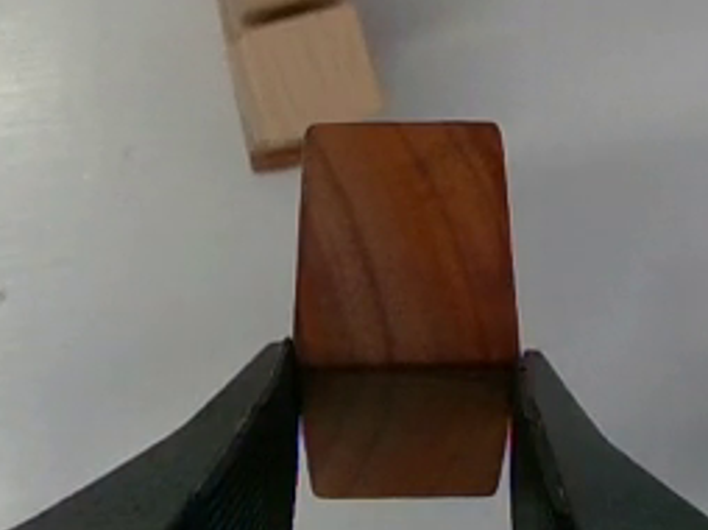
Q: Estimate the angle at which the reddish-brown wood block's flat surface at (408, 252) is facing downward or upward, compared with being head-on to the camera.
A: 21 degrees upward
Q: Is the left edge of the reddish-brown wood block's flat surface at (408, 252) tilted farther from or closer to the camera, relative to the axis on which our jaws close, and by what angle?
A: 4 degrees closer to the camera
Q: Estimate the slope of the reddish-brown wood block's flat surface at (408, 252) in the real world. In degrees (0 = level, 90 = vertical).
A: 28 degrees
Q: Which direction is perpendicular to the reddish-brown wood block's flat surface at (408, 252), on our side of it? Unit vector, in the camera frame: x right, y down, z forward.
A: [-0.02, -0.35, -0.94]
